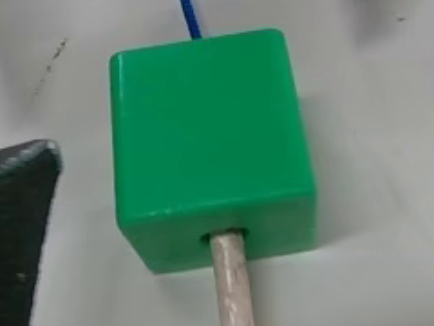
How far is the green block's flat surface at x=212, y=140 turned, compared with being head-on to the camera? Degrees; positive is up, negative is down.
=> 25
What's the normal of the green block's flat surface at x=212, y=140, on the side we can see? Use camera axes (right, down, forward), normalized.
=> x=-0.10, y=-0.40, z=-0.91
